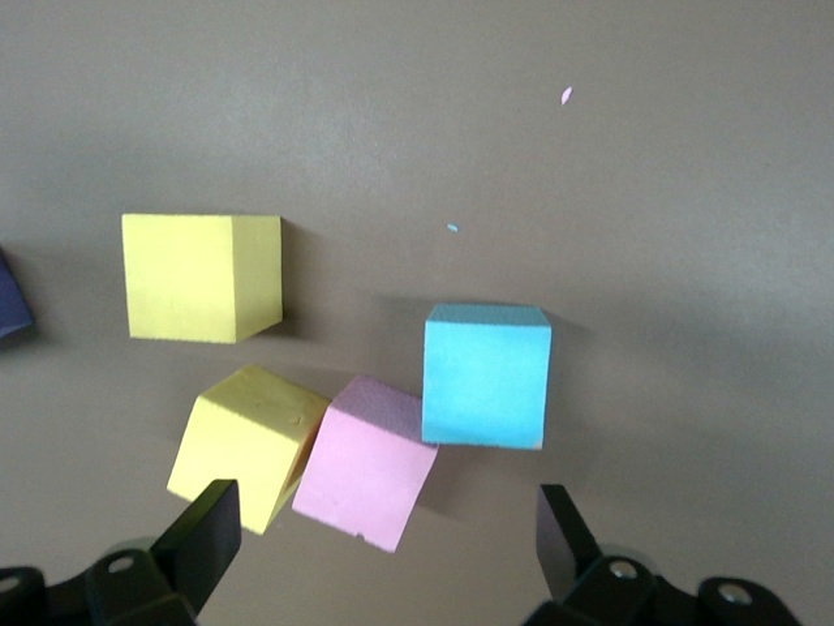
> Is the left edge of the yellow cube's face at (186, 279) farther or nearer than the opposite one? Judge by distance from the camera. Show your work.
Normal (right, down, forward): [-0.14, 0.17, -0.98]
Result: Farther.
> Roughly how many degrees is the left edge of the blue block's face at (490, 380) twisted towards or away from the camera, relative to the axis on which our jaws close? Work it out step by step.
Normal (right, down, forward): [-0.13, 0.17, -0.98]
Line between the fingertips: [1.00, -0.02, -0.01]
Result: 7 deg away from the camera.
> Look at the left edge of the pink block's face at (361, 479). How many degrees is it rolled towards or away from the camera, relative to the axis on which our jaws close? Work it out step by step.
Normal (right, down, forward): [-0.15, 0.17, -0.97]
Line between the fingertips: [1.00, -0.02, -0.01]
Result: 8 deg away from the camera.
